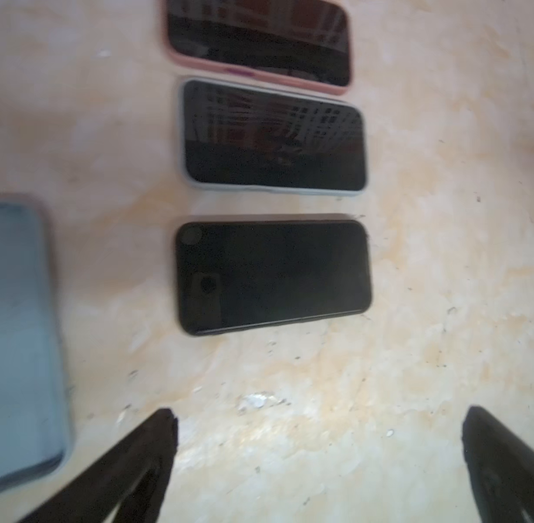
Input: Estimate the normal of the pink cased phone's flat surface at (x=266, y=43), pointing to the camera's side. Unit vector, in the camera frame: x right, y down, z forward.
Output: x=0.20, y=-0.06, z=-0.98
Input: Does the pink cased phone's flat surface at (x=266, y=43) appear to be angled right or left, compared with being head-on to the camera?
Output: Right.
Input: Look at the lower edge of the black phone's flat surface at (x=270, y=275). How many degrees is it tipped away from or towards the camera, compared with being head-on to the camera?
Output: 2 deg towards the camera.
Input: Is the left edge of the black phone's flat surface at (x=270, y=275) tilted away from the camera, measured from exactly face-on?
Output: Nope.
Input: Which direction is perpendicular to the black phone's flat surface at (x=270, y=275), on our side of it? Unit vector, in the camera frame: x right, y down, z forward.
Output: x=0.20, y=-0.08, z=-0.98
